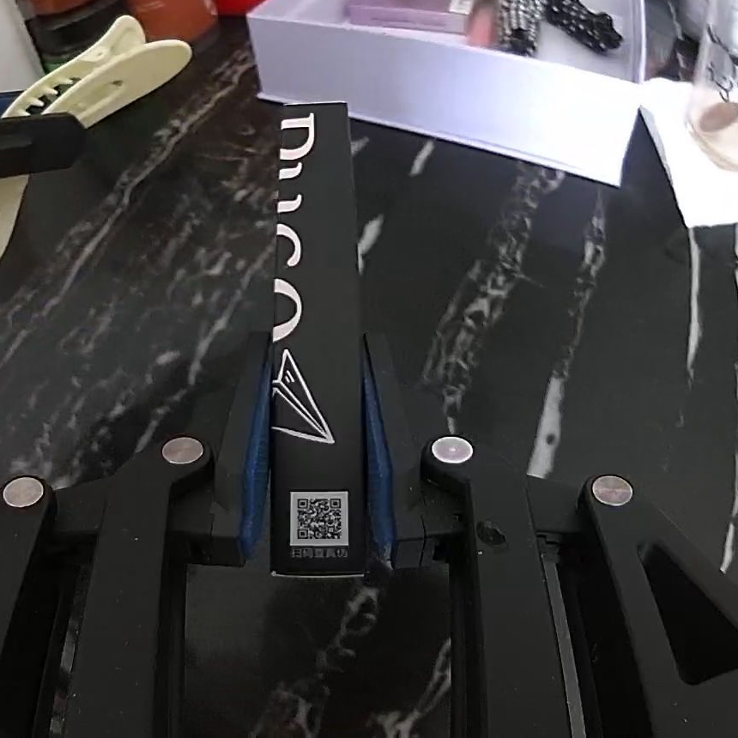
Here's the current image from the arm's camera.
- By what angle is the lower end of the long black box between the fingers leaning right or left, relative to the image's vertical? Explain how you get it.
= Ends: lower (320,577); upper (312,103)
Result: right by 1°
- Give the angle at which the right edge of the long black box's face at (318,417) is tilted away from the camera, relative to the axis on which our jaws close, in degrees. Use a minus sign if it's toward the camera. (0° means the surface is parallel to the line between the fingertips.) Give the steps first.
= Normal (right, down, forward): (0.01, -0.37, -0.93)
Line between the fingertips: (0.99, -0.01, 0.10)
Result: -5
